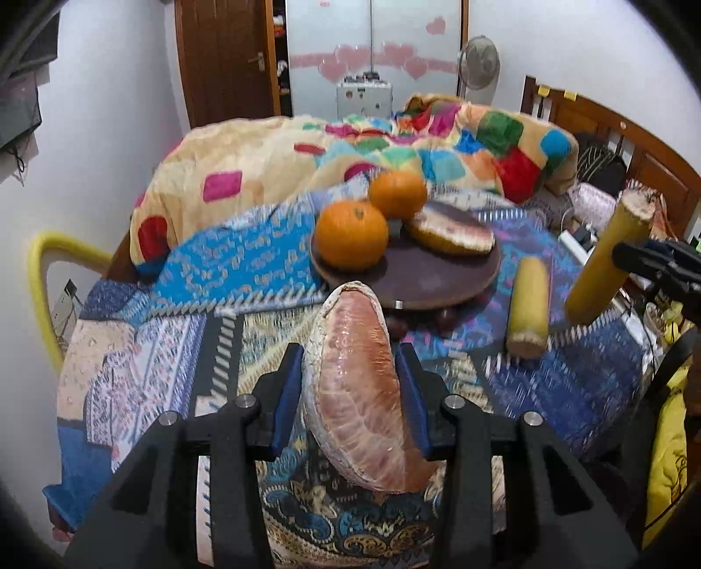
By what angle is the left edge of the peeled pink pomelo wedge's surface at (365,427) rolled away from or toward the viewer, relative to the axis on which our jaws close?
10° toward.
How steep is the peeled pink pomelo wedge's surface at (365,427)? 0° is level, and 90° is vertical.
24°.
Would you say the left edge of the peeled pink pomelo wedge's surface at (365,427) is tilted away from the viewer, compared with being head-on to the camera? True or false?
False.
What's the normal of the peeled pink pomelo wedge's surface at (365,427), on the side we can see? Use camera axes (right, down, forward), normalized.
x=0.18, y=-0.44, z=-0.88
